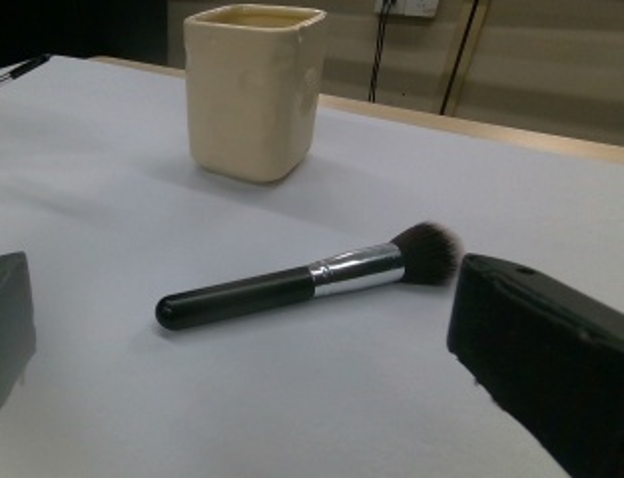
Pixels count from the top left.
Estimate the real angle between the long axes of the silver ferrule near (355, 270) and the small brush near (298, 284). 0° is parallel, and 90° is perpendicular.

2 degrees

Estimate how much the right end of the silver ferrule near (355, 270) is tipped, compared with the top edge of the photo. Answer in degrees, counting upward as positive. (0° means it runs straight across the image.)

15

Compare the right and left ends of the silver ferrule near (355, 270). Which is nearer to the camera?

The left end

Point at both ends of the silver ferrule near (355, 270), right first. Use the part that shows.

(402, 258) and (312, 282)

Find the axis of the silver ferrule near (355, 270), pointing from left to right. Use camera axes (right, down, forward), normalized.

[0.89, -0.23, 0.39]

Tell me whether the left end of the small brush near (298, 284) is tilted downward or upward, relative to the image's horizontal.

Downward

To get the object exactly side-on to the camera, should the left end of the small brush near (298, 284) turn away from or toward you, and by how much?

Turn it away from me by 23 degrees

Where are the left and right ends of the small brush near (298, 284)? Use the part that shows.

(156, 317) and (458, 246)

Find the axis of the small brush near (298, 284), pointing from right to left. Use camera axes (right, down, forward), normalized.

[-0.90, 0.20, -0.39]

